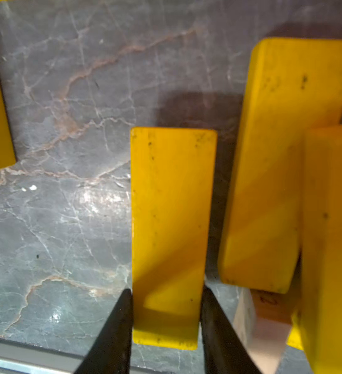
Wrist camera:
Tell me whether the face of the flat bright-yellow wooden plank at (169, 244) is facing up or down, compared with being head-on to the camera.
down
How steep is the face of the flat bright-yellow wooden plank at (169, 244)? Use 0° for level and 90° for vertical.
7 degrees
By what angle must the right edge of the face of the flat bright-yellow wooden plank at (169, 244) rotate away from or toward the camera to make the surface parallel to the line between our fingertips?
turn it away from the camera by 4 degrees
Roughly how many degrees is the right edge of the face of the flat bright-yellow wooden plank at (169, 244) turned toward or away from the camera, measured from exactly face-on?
toward the camera by 4 degrees
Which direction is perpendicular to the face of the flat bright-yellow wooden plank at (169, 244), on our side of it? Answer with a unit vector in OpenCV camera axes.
x=-0.05, y=0.23, z=-0.97
